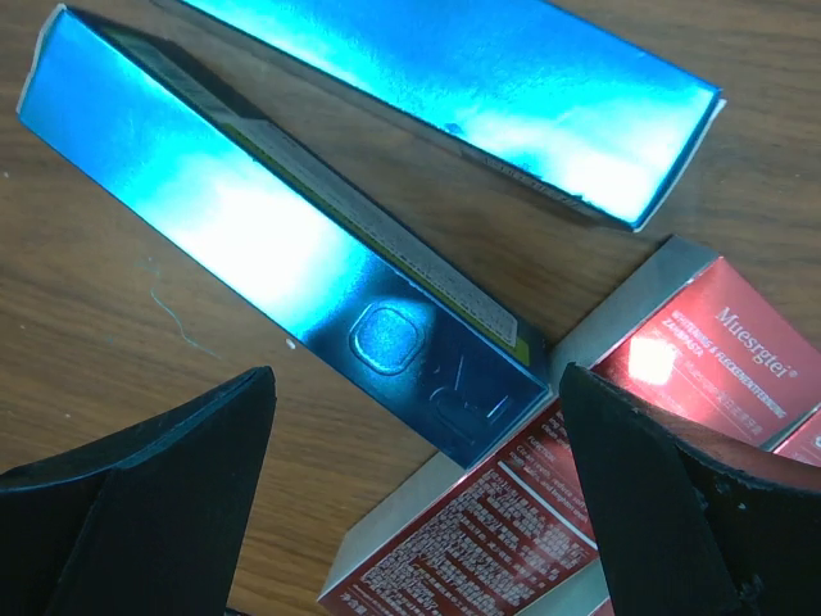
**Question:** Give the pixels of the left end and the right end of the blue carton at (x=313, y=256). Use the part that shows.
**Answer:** (x=39, y=29) and (x=523, y=429)

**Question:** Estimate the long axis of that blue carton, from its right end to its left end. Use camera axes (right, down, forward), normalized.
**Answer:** x=-0.77, y=-0.64, z=-0.02

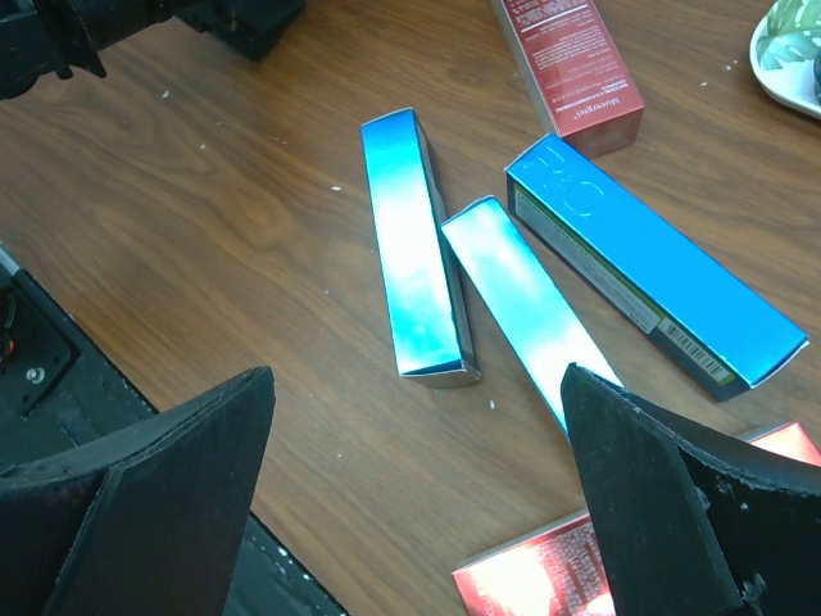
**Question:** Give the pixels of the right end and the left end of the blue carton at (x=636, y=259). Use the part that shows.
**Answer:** (x=771, y=376) and (x=516, y=157)

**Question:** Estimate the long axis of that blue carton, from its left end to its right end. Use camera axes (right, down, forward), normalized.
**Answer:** x=0.60, y=0.69, z=-0.40

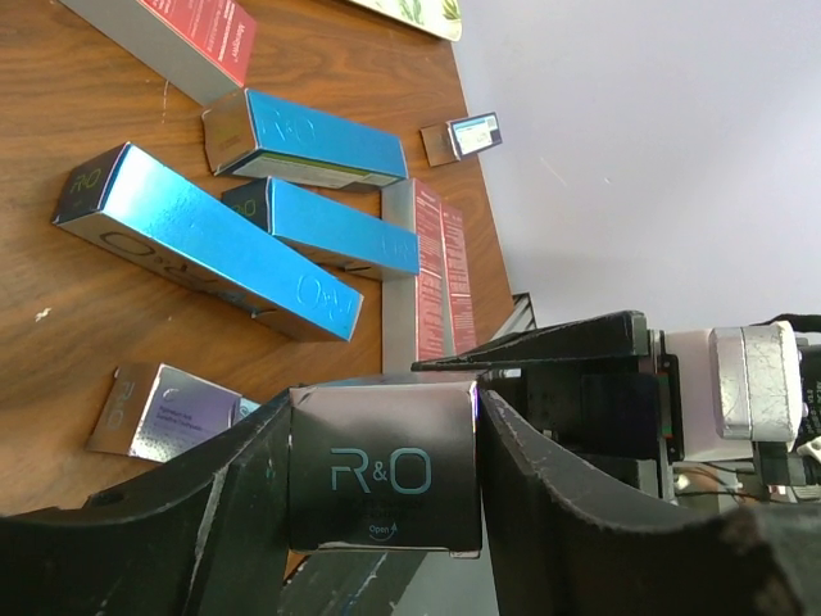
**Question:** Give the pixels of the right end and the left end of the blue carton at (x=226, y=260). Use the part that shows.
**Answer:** (x=354, y=330) and (x=70, y=175)

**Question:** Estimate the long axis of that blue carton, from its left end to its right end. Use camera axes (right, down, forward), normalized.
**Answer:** x=0.55, y=0.38, z=0.74

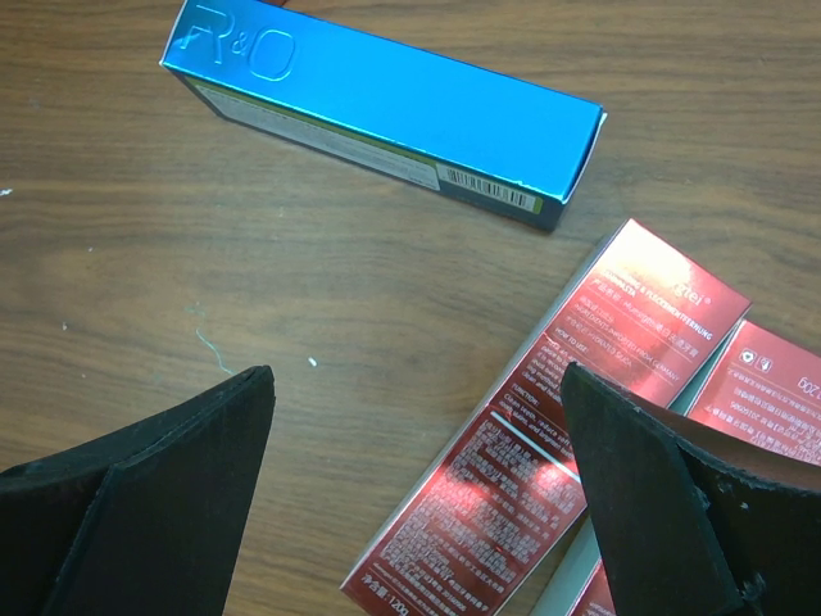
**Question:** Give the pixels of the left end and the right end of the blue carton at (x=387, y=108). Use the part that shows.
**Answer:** (x=164, y=32) and (x=581, y=176)

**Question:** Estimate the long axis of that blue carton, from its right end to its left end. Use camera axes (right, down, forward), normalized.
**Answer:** x=-0.90, y=-0.38, z=0.19

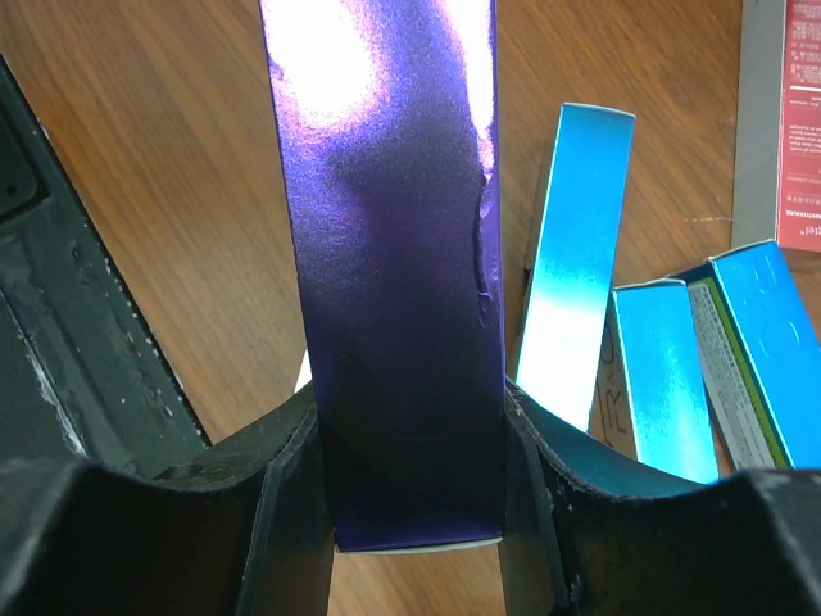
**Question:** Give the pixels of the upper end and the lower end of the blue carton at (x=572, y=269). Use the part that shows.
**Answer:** (x=598, y=105) and (x=547, y=422)

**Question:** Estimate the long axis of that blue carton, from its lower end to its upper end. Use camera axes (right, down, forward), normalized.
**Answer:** x=0.20, y=-0.97, z=0.13

